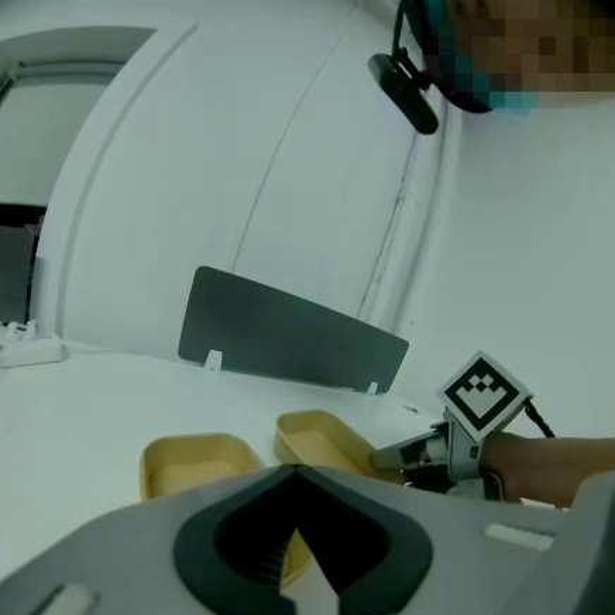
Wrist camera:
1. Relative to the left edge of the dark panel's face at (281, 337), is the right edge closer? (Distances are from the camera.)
No.
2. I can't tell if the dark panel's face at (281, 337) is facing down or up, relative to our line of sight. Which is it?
Down.
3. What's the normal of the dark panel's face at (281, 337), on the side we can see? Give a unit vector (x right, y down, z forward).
[0.43, 0.16, -0.89]
